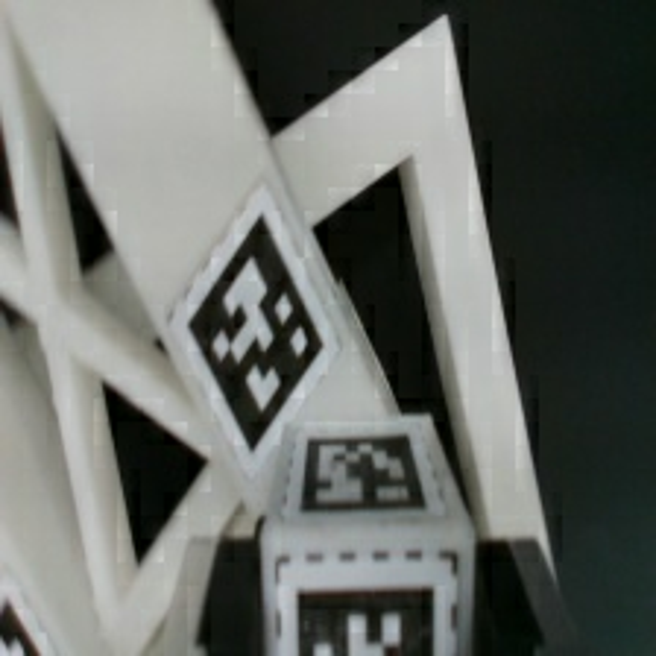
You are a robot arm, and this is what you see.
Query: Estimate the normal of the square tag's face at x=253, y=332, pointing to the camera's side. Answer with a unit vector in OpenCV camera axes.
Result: (0.04, 0.16, -0.99)
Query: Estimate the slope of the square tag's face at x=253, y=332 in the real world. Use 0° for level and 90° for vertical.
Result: 2°
